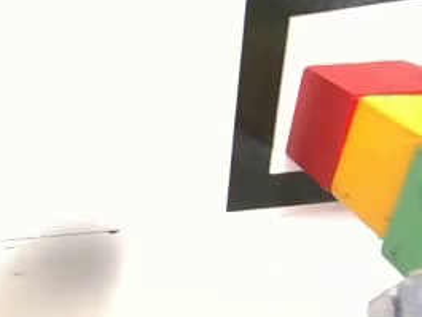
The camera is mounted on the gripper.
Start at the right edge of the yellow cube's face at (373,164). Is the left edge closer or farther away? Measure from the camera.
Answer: farther away
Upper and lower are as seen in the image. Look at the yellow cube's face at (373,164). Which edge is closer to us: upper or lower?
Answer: the upper edge
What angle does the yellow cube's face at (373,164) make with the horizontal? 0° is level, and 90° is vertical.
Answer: 88 deg
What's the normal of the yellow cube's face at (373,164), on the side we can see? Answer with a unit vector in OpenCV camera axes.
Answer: x=-0.94, y=0.08, z=-0.33
